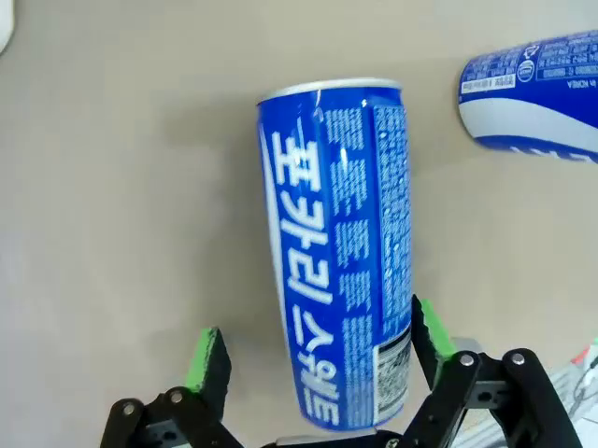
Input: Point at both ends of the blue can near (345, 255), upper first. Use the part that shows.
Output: (331, 80) and (351, 430)
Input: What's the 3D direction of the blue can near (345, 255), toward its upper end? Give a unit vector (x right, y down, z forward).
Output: x=-0.09, y=-0.97, z=-0.22
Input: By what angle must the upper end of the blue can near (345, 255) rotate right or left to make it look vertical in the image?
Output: turn it 3 deg right
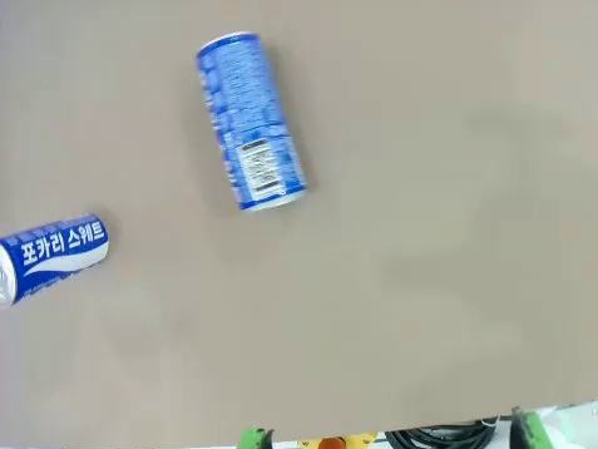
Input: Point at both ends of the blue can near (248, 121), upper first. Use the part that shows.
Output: (226, 35) and (273, 207)
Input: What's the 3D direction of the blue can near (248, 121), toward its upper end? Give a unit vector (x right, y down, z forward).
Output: x=-0.30, y=-0.95, z=-0.06
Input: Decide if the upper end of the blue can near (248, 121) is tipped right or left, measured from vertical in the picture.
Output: left
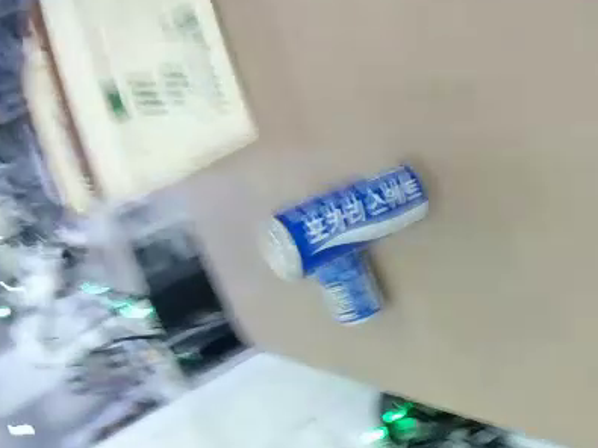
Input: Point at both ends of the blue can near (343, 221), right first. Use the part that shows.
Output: (423, 188) and (264, 256)
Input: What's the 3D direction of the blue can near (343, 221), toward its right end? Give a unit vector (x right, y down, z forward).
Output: x=0.84, y=-0.36, z=0.42
